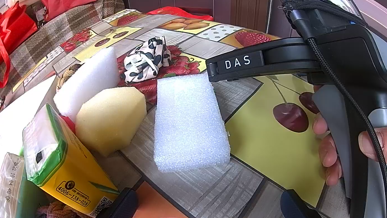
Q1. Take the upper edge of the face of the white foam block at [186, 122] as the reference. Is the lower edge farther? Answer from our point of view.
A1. nope

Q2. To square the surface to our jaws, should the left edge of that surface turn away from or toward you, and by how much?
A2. turn it 2 degrees toward me

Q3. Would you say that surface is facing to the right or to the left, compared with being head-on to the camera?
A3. to the left

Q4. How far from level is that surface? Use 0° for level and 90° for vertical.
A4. 1 degree

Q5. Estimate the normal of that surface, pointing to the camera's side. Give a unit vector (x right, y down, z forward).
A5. (-0.08, -0.69, -0.72)

